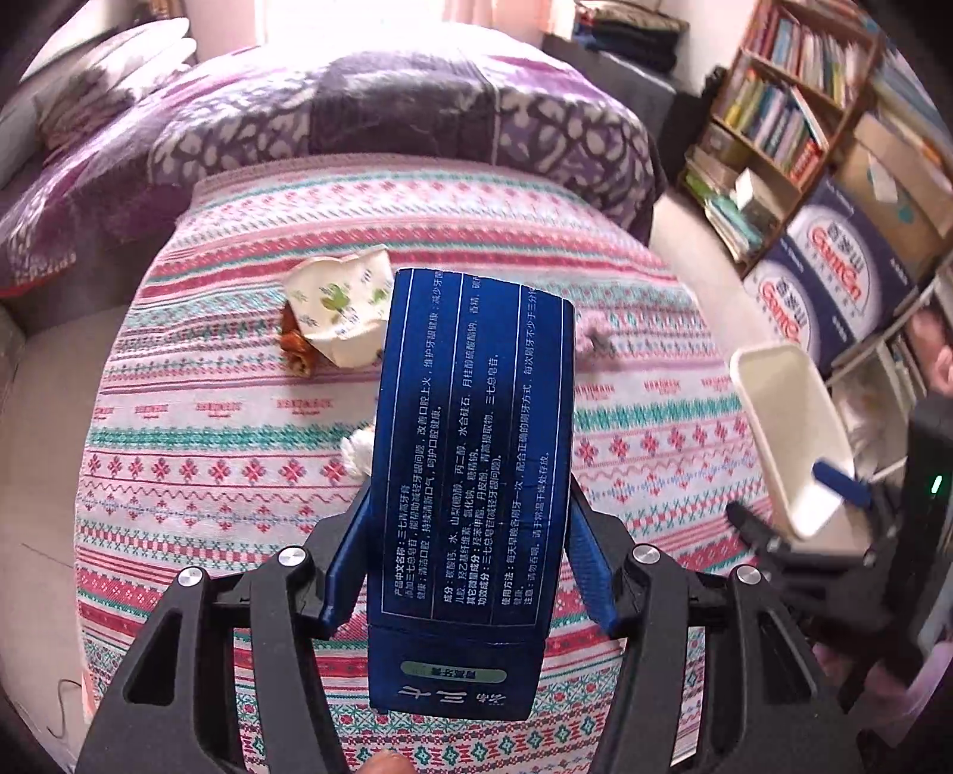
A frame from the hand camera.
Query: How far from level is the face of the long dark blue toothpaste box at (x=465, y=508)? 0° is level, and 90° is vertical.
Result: 18 degrees
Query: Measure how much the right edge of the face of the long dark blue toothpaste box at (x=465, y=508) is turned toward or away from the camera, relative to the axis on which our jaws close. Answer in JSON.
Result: {"direction": "away", "degrees": 2}
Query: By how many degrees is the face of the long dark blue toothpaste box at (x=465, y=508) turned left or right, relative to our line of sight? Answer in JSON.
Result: {"direction": "right", "degrees": 3}
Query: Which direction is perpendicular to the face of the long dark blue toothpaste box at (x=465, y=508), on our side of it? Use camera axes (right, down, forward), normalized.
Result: (0.07, -0.17, -0.98)
